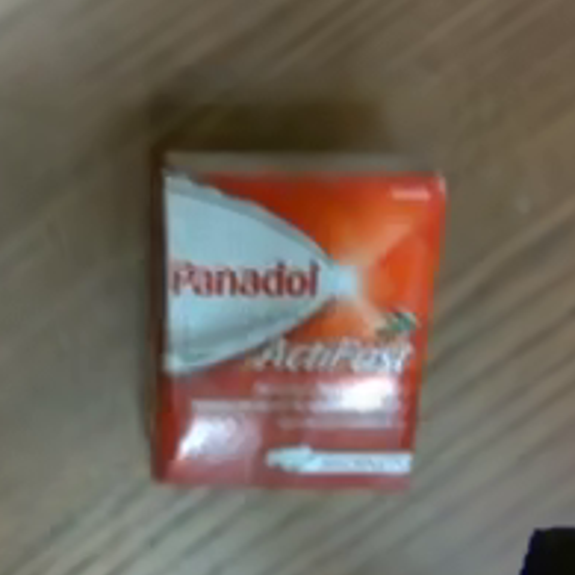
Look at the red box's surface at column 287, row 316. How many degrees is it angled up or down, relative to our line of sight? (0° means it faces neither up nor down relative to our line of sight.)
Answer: 17° down.
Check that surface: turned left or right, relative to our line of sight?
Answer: Right.
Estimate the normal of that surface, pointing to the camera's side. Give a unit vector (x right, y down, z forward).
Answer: (0.21, 0.25, -0.95)
